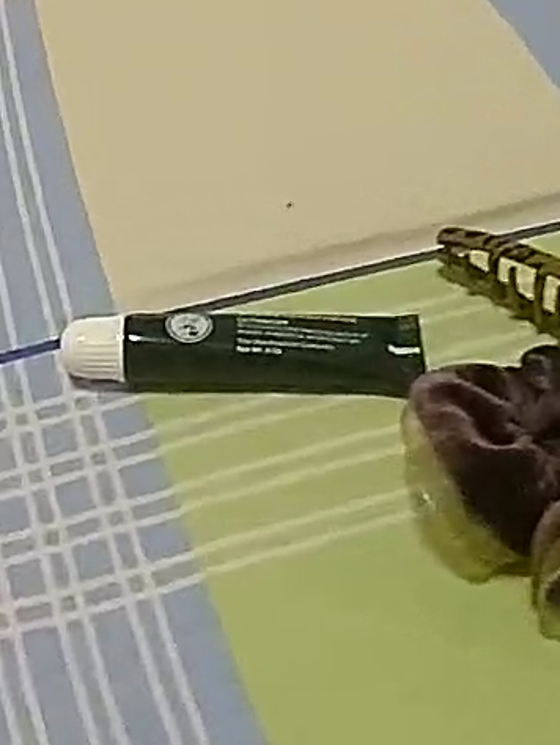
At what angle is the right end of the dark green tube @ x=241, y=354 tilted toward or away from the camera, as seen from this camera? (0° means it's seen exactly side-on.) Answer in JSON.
{"direction": "away", "degrees": 1}

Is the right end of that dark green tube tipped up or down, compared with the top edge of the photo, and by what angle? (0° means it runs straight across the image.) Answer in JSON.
{"direction": "none", "degrees": 0}

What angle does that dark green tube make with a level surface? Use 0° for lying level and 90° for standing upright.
4 degrees

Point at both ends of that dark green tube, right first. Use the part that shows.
x=425, y=355 and x=57, y=356

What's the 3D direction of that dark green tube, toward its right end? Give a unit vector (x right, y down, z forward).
x=1.00, y=0.00, z=0.05

